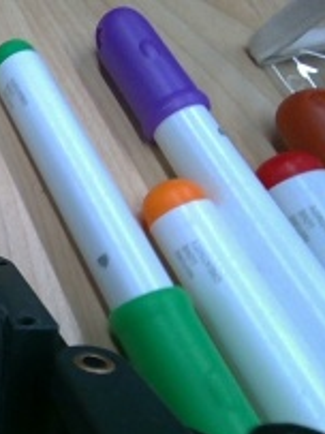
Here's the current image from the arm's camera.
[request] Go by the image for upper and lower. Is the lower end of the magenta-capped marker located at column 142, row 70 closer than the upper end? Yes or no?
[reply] yes
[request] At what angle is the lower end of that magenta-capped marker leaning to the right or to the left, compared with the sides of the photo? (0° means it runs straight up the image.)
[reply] 34 degrees right
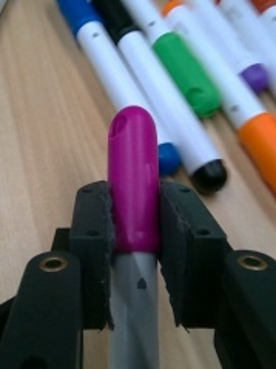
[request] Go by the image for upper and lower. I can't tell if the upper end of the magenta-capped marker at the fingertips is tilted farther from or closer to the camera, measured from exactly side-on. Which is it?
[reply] farther
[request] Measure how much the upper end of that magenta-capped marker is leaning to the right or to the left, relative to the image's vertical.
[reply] 3 degrees left
